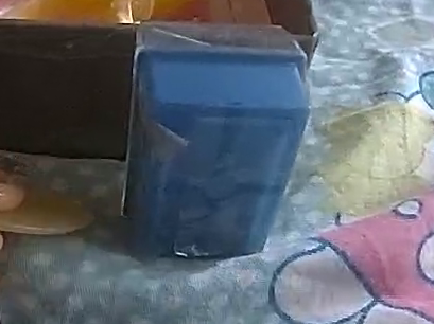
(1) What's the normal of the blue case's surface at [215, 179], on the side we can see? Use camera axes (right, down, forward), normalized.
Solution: x=0.17, y=0.69, z=-0.70
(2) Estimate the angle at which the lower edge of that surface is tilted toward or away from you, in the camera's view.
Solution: away by 46 deg
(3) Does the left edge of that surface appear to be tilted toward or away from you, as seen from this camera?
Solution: toward
